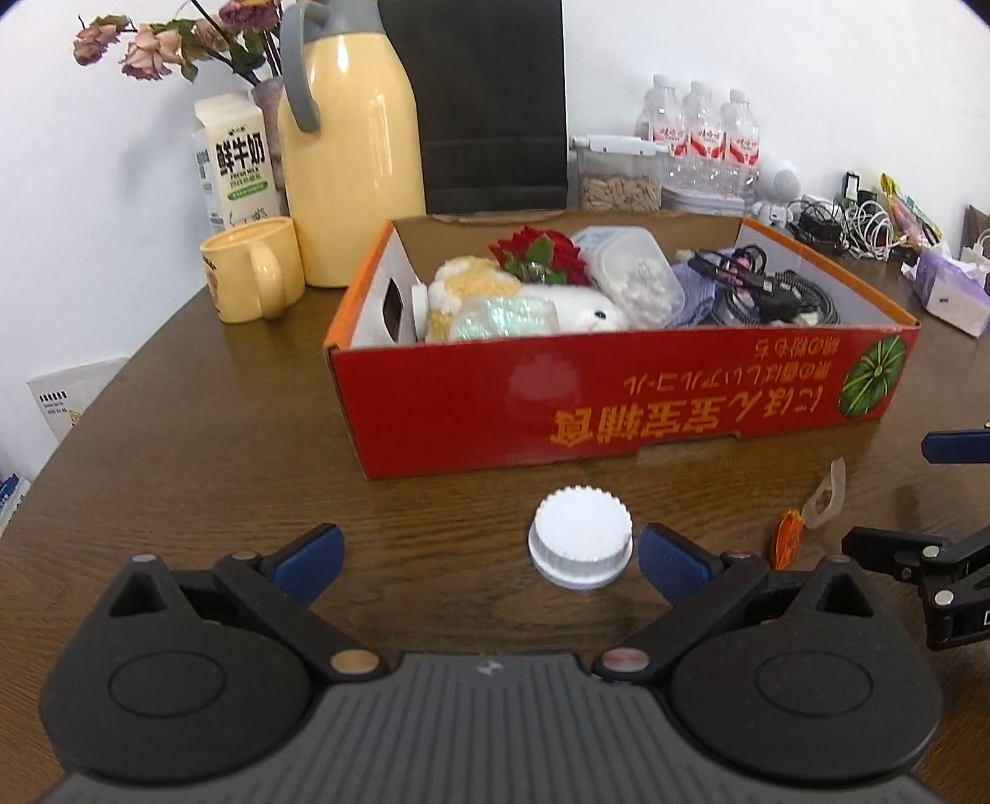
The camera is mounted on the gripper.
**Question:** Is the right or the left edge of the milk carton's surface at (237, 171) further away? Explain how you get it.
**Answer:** Normal (right, down, forward): (0.72, 0.36, -0.60)
Result: the right edge

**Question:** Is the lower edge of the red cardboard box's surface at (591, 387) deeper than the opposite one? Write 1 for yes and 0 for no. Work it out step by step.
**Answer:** Normal (right, down, forward): (0.10, 0.62, -0.78)
Result: 1

